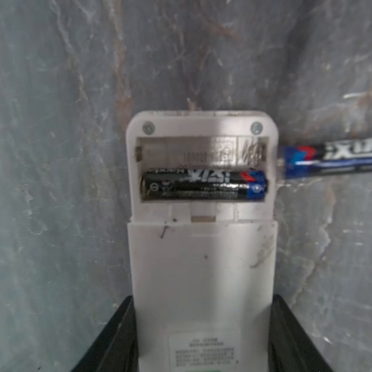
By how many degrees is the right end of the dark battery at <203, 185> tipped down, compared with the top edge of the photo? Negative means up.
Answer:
1
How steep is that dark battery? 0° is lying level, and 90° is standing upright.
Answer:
25 degrees.
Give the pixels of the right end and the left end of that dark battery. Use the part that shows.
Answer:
<267, 186> and <140, 184>
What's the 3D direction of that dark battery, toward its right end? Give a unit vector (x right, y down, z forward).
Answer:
x=1.00, y=0.01, z=-0.08
